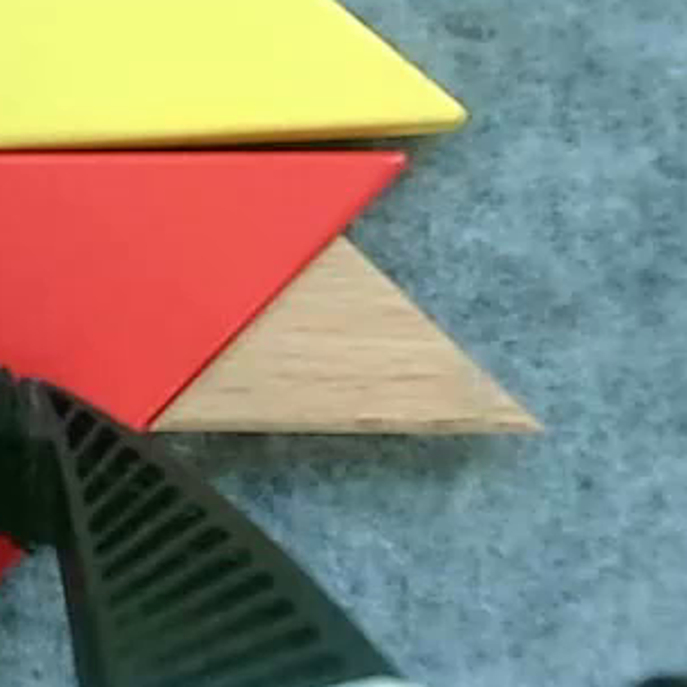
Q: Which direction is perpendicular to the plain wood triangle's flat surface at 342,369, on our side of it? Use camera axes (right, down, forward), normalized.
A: x=0.18, y=-0.18, z=-0.97
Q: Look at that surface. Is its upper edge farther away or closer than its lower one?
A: Farther away
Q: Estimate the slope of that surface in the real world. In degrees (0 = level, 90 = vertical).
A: 10°
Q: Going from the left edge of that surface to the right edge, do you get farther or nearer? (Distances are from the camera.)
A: Farther
